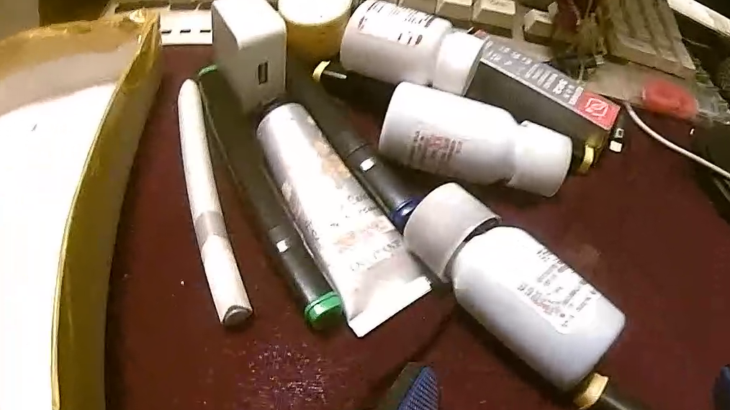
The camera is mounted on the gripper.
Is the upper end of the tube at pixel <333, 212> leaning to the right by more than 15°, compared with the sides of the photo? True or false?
false
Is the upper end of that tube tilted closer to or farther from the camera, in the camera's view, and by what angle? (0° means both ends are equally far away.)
22° farther from the camera
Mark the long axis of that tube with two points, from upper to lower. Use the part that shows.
<274, 109> and <401, 312>
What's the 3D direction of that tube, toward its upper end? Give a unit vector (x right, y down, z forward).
[-0.54, -0.77, 0.33]
